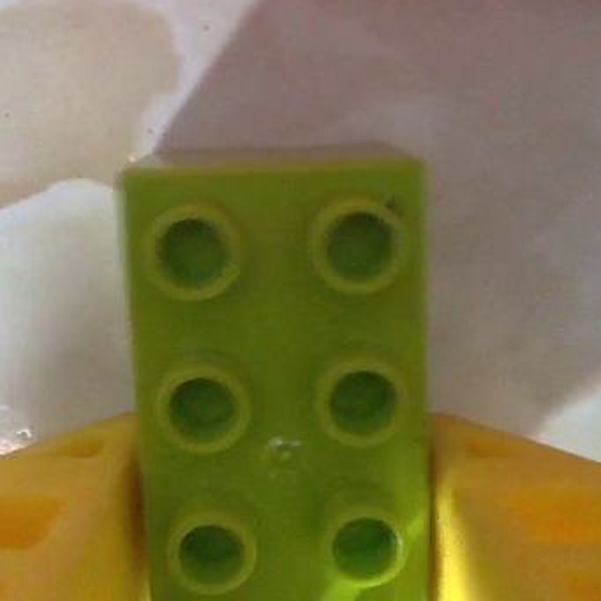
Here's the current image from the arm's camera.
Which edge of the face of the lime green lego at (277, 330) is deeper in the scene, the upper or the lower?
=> lower
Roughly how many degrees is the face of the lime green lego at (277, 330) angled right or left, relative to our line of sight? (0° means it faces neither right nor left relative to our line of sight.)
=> 0°
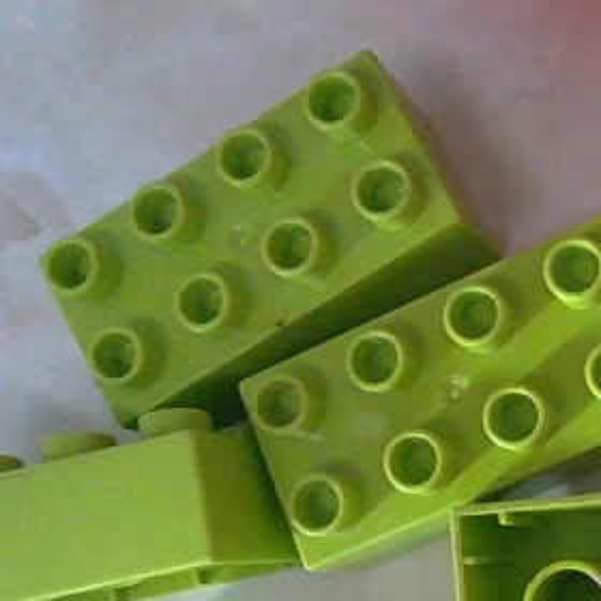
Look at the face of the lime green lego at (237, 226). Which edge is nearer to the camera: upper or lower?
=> lower
